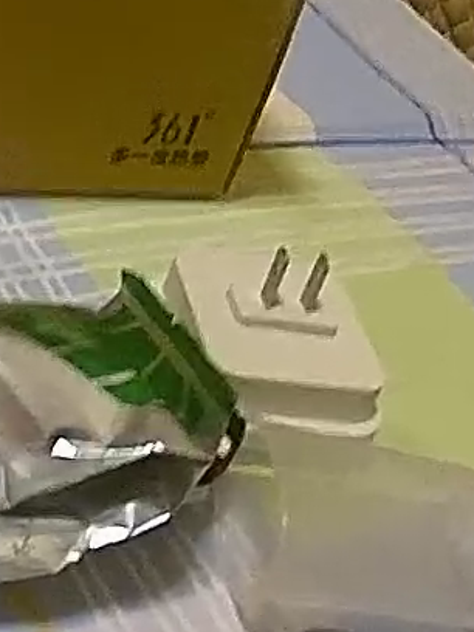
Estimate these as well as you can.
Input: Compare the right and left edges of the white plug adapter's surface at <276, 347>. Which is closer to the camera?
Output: left
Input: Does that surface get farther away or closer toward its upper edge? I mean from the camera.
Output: farther away
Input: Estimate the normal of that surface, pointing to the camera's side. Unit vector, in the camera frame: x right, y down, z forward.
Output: [0.36, -0.71, -0.60]
